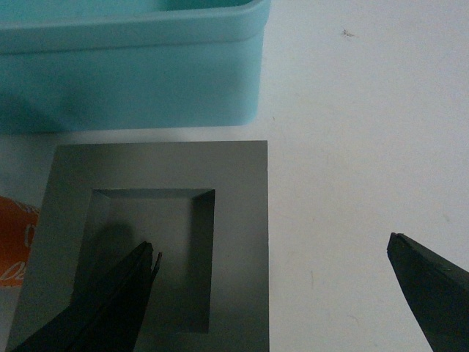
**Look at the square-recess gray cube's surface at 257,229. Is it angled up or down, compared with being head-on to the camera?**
Up

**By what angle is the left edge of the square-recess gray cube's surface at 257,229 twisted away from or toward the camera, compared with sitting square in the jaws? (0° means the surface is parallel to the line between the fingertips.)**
6 degrees away

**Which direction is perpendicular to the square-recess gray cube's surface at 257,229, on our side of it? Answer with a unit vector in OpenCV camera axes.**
x=-0.09, y=-0.36, z=-0.93

